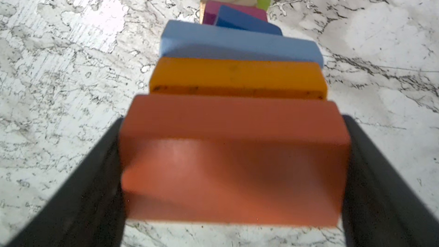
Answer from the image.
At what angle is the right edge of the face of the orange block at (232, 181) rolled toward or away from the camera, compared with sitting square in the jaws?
Toward the camera by 1 degree
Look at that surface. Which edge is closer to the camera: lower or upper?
The upper edge
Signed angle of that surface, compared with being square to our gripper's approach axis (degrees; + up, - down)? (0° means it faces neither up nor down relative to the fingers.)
13
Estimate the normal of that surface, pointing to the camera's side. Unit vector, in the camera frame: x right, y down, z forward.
(-0.05, 0.64, -0.77)
